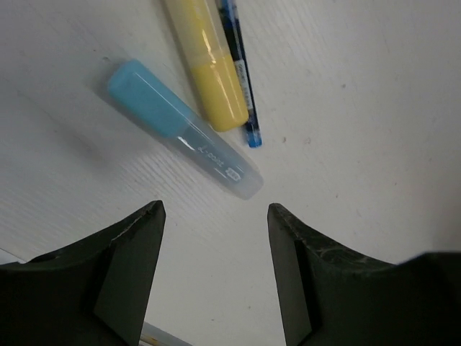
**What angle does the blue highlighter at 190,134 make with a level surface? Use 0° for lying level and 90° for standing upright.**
4 degrees

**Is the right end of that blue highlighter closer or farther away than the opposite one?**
farther away

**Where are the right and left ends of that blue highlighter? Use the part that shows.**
256,193 and 117,70

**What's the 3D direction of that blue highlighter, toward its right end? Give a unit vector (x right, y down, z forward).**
(0.61, 0.54, 0.58)

